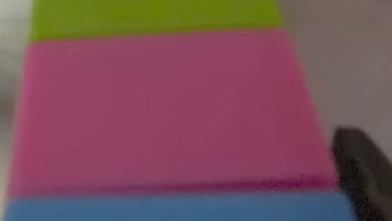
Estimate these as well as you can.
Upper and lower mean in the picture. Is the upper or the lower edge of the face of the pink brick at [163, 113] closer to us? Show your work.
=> Normal (right, down, forward): x=0.05, y=-0.66, z=-0.75
Result: Lower
